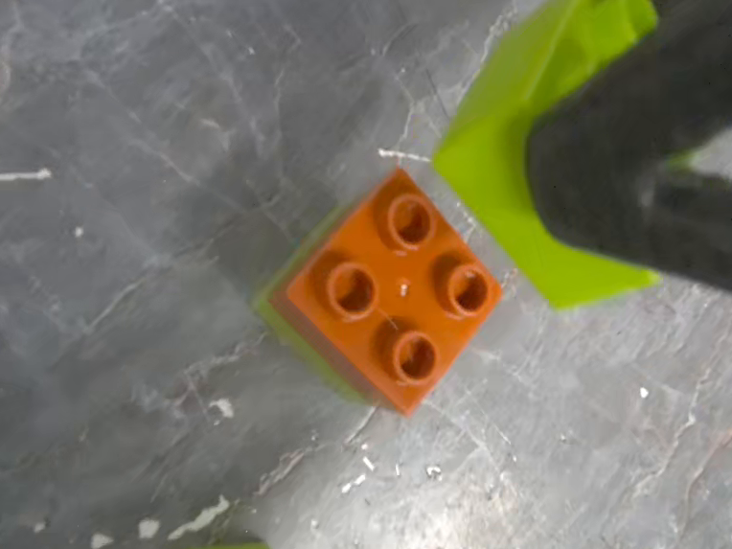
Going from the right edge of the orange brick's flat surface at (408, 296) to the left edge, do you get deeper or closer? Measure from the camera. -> closer
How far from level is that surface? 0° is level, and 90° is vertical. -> 6°
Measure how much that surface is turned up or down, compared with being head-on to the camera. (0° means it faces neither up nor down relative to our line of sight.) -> up by 3°
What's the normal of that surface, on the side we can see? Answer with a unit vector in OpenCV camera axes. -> [0.23, -0.09, -0.97]
